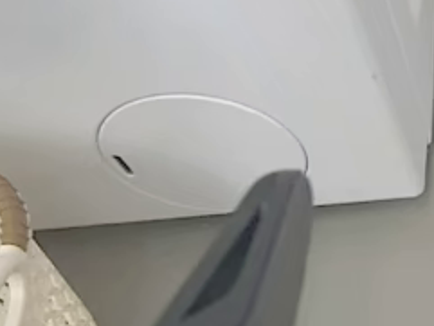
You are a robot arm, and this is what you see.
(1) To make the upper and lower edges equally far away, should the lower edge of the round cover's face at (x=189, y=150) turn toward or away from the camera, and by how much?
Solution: turn it toward the camera by 57°
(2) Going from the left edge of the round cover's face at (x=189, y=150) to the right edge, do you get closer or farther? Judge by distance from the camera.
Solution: closer
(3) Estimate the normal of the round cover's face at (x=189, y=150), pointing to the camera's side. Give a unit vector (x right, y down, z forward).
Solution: x=-0.18, y=0.83, z=-0.53
